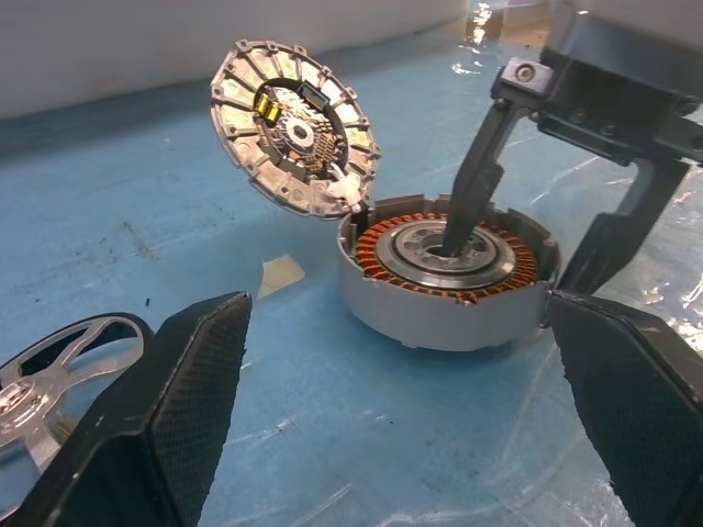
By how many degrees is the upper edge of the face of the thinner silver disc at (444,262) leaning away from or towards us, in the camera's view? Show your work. Normal (right, down, forward): [-0.02, -0.78, -0.62]
Result: Away by 52°.
